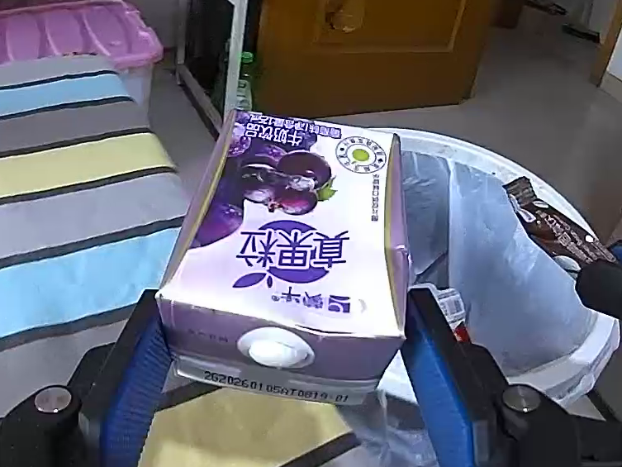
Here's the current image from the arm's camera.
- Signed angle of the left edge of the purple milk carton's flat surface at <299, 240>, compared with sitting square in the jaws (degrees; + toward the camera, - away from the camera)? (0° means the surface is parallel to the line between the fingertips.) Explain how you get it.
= Normal (right, down, forward): [0.16, -0.66, -0.74]
Line between the fingertips: [1.00, 0.00, 0.06]
Result: 7
